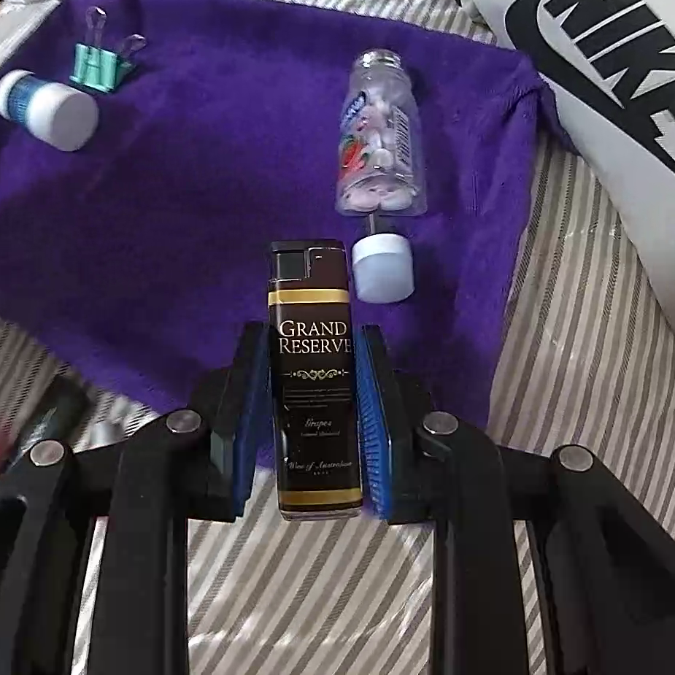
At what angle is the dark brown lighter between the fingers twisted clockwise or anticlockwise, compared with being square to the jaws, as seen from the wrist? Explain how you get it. Ends: upper <305, 239>; lower <321, 519>
Axis, lower to upper (right, down, forward): x=-0.07, y=-0.97, z=0.22
Fingers: x=-0.05, y=-0.49, z=0.87
Result: 4 degrees anticlockwise
